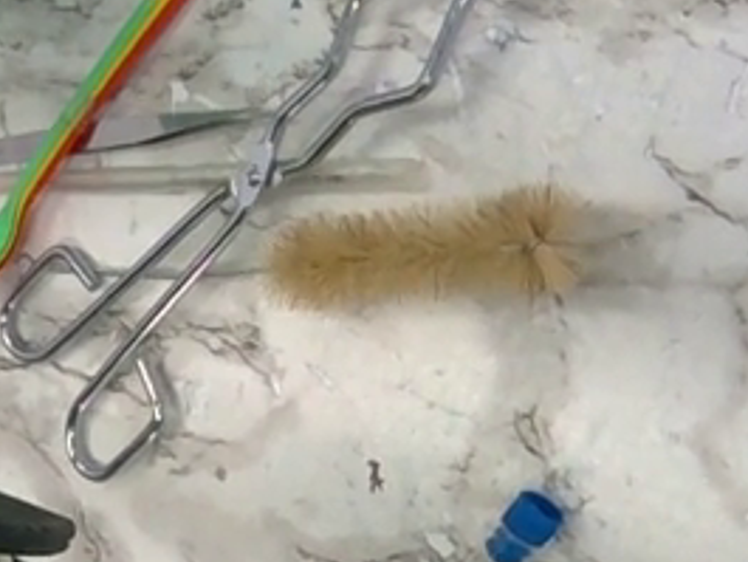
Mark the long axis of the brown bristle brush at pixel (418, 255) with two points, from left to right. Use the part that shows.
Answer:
(266, 272) and (581, 236)
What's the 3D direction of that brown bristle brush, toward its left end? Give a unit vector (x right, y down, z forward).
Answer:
[-0.88, 0.08, 0.46]
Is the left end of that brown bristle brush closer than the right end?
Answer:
No
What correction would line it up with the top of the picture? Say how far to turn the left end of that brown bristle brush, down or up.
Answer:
Turn it up by 6 deg
